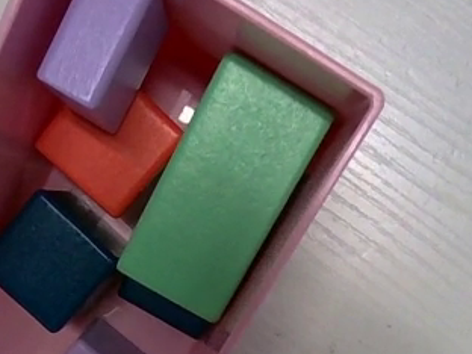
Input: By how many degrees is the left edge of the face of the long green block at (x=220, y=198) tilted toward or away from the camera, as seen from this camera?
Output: Away by 5°
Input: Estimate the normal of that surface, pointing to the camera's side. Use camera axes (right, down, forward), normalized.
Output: [-0.06, -0.05, -1.00]
